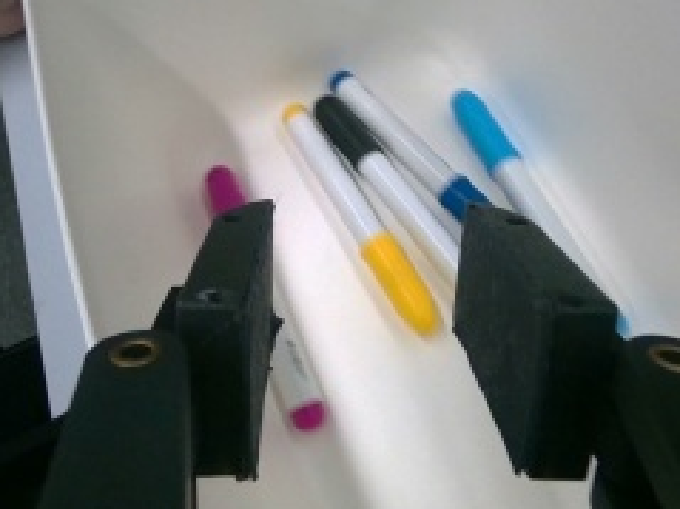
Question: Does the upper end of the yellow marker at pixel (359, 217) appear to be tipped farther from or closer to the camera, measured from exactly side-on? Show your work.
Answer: Ends: upper (287, 107); lower (433, 331)
Axis, lower to upper (right, down, forward): x=-0.48, y=-0.79, z=0.38
Result: farther

